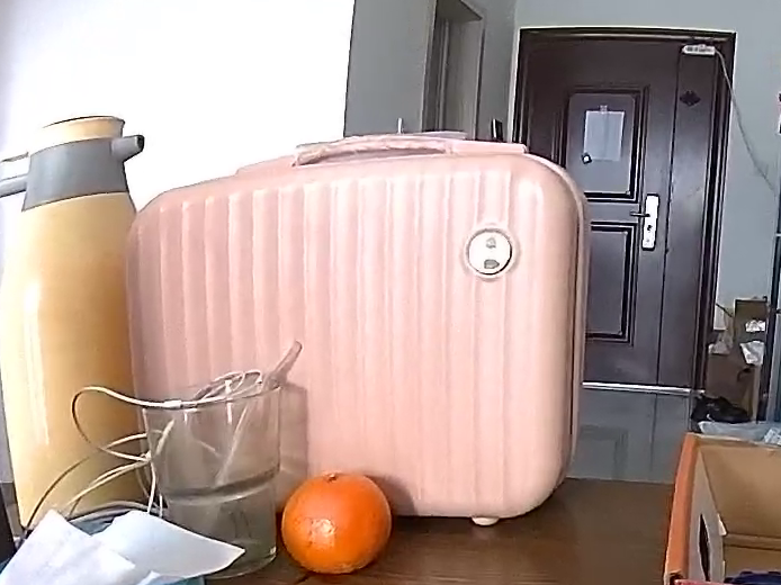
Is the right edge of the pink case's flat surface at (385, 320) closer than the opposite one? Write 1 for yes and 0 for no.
1
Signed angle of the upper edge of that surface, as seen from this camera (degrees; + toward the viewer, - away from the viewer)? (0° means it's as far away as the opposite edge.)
7
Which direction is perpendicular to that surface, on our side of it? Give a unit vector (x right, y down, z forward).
[-0.30, 0.09, -0.95]
